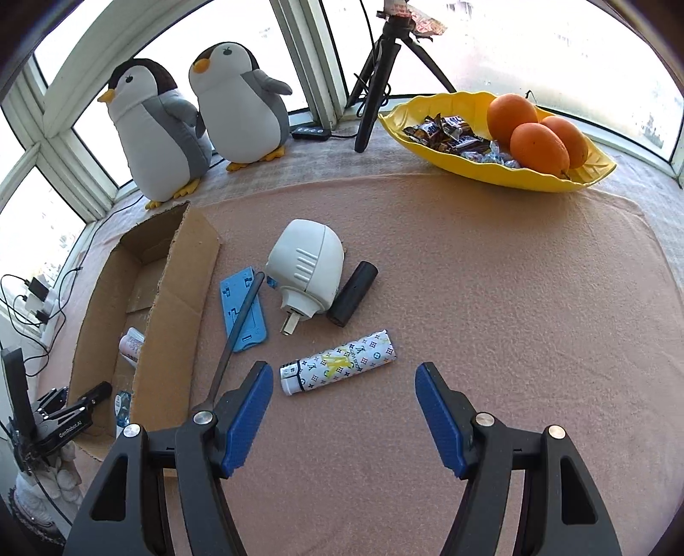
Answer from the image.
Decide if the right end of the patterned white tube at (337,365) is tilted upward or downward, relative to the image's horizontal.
Upward.
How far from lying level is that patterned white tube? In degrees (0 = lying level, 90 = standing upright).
0°.
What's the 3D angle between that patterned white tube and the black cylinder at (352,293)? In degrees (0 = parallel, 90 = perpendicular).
43°.
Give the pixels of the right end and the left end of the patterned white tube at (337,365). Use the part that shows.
(393,344) and (280,383)
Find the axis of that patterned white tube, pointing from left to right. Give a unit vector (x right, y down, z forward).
x=0.93, y=-0.36, z=-0.03
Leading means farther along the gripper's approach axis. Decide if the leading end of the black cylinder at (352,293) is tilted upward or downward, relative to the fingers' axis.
Upward.
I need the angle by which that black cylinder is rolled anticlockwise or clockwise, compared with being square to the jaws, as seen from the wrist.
Clockwise by 35°.
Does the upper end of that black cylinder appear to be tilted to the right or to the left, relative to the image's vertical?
To the right.
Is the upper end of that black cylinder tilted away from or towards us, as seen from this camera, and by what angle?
Away from us by 20°.
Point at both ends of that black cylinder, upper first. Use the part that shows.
(370,262) and (334,324)
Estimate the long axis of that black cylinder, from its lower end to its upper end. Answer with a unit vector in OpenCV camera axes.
x=0.50, y=-0.79, z=0.37
